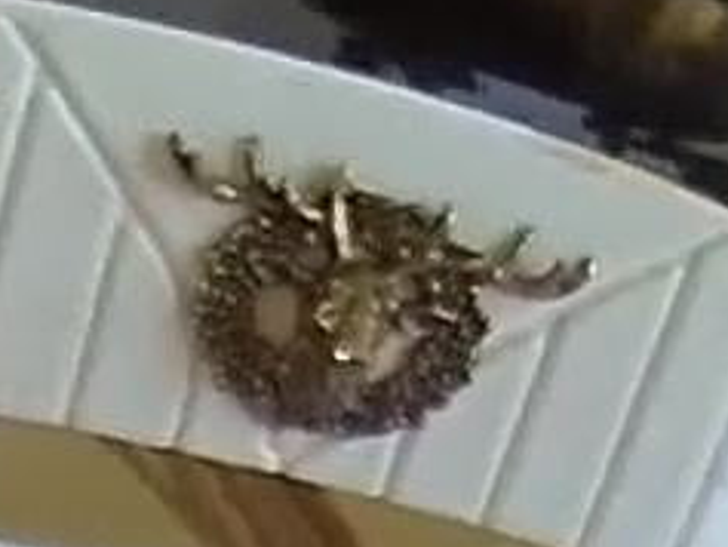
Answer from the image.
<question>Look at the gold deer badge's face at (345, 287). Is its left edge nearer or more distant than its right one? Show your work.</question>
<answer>Normal (right, down, forward): [0.19, 0.18, -0.96]
Result: Nearer.</answer>
